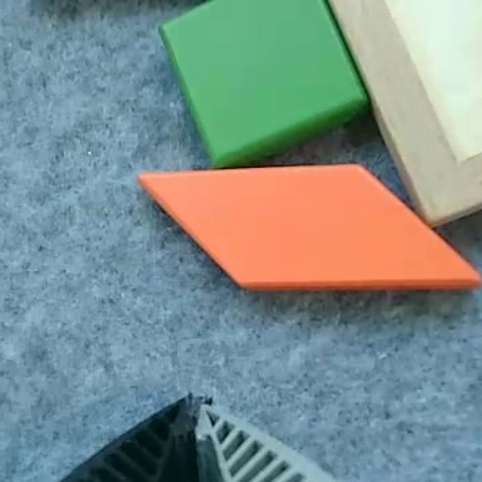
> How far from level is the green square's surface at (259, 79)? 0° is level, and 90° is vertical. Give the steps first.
Normal (right, down, forward): [-0.21, -0.14, -0.97]
Up: [-0.18, -0.21, -0.96]
Result: 4 deg.
